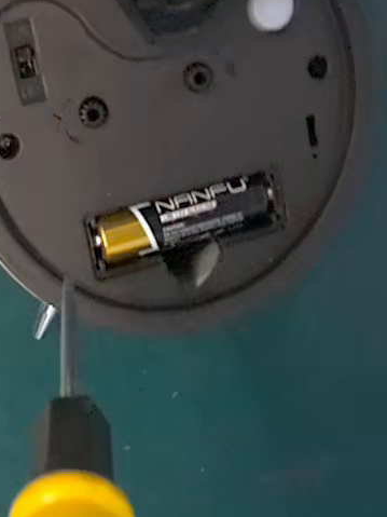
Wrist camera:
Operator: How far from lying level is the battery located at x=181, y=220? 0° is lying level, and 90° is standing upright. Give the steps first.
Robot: Ends: right x=277, y=193; left x=89, y=246
Axis, left to right (right, down, forward): [0.91, -0.26, 0.32]
Up: [0.35, 0.18, -0.92]
Result: 1°
